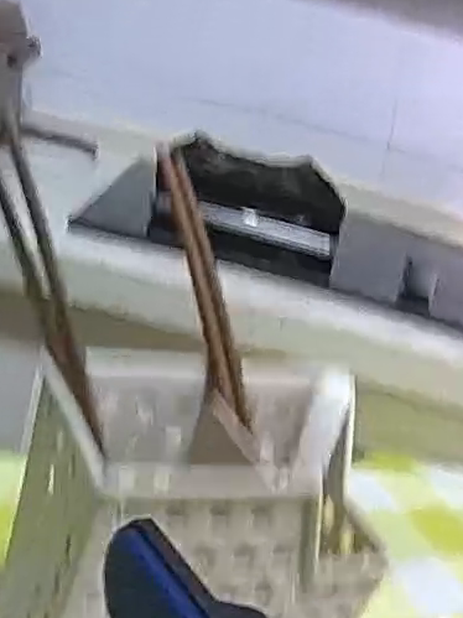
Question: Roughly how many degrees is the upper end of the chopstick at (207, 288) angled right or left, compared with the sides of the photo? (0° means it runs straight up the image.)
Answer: Left by 14 deg.

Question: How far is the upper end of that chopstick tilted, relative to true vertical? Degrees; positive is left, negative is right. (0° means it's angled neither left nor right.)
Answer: 29

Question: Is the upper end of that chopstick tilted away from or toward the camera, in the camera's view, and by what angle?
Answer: 0 deg.

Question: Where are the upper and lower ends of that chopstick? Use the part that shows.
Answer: (166, 145) and (237, 433)

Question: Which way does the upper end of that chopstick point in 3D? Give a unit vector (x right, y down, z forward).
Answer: (-0.24, -0.97, -0.04)

